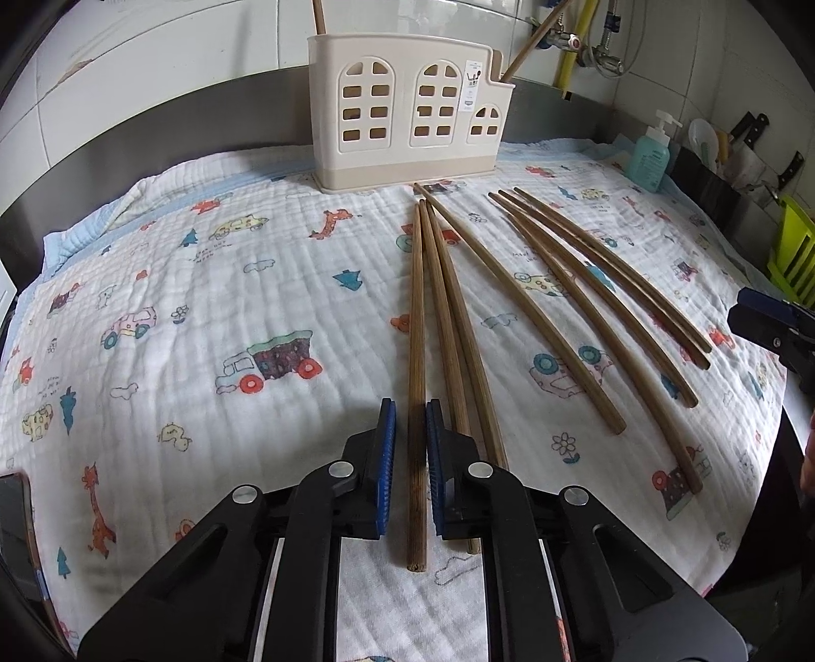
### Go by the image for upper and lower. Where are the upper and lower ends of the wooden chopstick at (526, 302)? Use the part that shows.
(415, 183) and (620, 432)

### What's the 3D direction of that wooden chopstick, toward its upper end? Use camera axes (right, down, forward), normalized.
[-0.41, -0.74, 0.53]

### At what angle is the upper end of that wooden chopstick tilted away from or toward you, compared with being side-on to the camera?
away by 32 degrees

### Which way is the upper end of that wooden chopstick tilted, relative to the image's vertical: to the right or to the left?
left

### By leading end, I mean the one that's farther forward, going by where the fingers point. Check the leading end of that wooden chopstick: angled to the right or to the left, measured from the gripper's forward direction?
left

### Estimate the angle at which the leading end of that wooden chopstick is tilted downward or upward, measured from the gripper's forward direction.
up by 39 degrees

